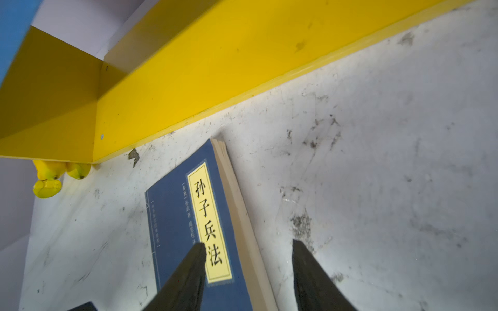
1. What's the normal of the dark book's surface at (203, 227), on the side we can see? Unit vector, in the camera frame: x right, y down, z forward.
(-0.56, -0.13, -0.82)
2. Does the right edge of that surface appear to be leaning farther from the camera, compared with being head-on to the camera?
No
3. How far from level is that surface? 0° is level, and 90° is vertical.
5°
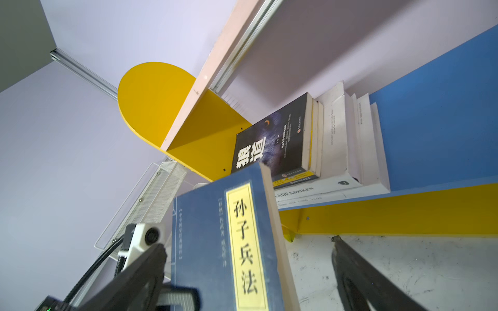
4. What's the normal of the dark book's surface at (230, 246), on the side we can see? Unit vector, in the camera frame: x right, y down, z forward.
(-0.56, -0.29, -0.77)
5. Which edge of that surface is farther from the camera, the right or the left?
Left
